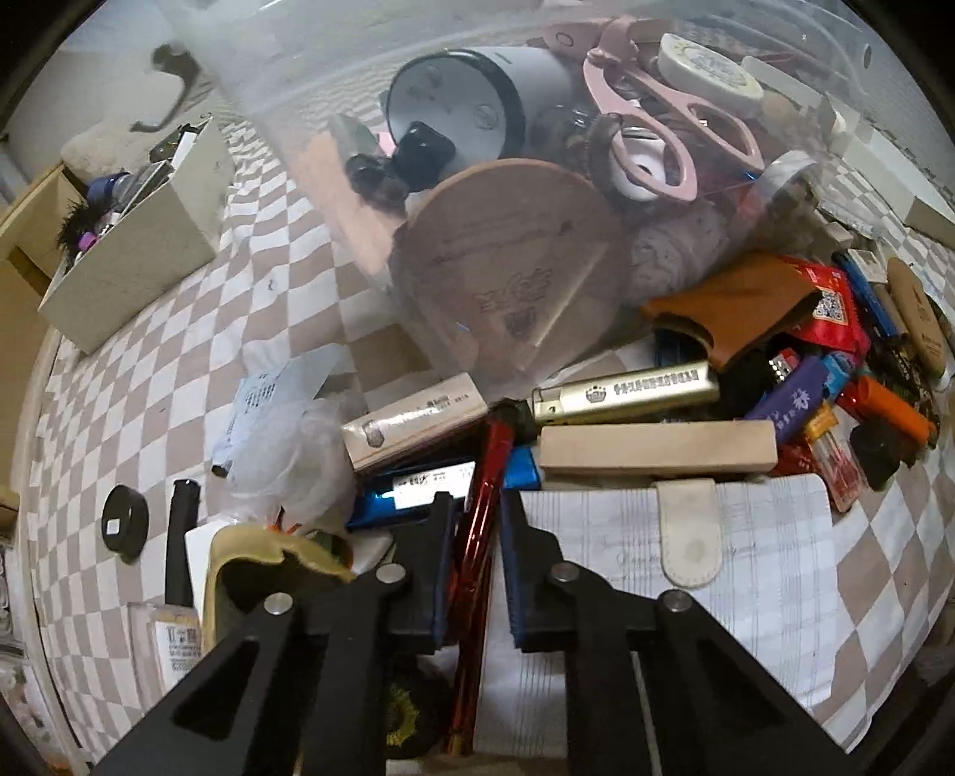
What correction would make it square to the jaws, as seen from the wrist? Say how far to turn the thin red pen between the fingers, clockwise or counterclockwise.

Turn it 6° CCW

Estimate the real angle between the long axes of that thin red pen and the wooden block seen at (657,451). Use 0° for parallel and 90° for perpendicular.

87°

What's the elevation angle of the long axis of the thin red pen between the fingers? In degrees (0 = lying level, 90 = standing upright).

8°

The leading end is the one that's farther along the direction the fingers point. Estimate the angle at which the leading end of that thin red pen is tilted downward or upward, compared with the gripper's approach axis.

55° up

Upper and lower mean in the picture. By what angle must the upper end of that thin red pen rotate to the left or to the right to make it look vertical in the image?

Turn it 6° left

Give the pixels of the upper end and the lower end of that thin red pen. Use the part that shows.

(491,416) and (457,755)

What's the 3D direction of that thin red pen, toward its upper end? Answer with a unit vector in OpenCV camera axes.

[0.09, -0.91, 0.39]

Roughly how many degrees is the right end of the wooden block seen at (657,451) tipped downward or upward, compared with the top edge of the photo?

1° up

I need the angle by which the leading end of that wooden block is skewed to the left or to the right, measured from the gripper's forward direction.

62° left

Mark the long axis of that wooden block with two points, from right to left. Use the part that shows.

(776,446) and (537,452)

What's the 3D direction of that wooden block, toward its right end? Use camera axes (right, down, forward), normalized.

[0.88, -0.06, -0.46]

